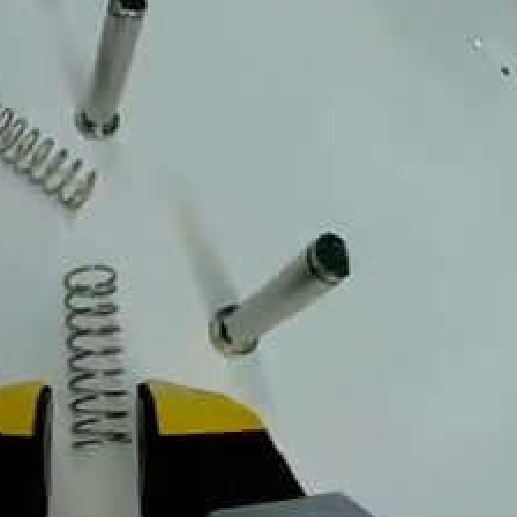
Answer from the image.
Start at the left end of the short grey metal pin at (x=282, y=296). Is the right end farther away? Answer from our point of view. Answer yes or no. no
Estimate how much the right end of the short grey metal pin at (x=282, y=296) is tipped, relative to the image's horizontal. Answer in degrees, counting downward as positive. -36
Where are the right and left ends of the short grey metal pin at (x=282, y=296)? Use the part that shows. (x=347, y=246) and (x=214, y=344)
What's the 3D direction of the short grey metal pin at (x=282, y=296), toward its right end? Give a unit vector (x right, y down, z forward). (0.44, -0.41, -0.80)
